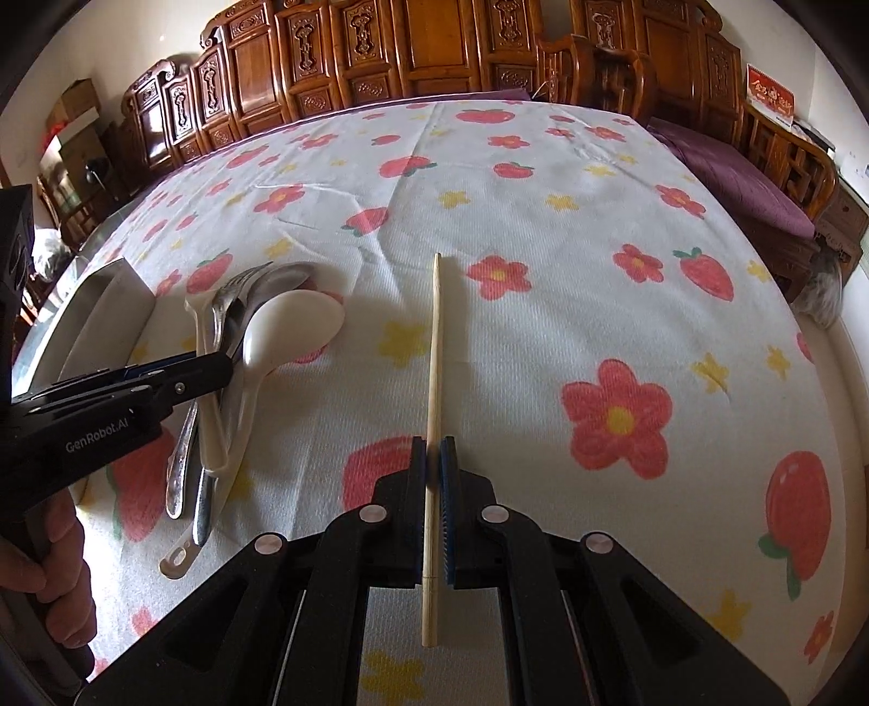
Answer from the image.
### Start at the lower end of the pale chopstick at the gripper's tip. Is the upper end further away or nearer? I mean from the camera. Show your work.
Ends: upper [437, 253]; lower [430, 647]
Axis, lower to upper (right, down, forward): [0.02, -0.84, 0.54]
Result: Further away

